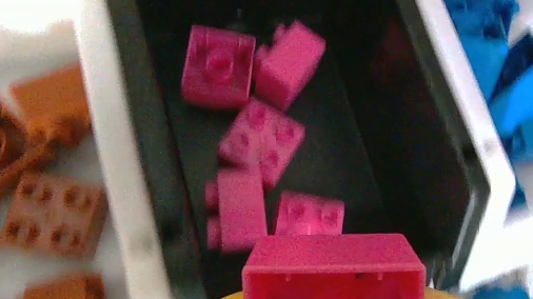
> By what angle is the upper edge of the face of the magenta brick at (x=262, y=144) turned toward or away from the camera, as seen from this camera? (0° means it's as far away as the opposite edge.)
17 deg away from the camera
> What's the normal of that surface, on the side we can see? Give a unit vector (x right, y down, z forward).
[0.17, -0.27, -0.95]
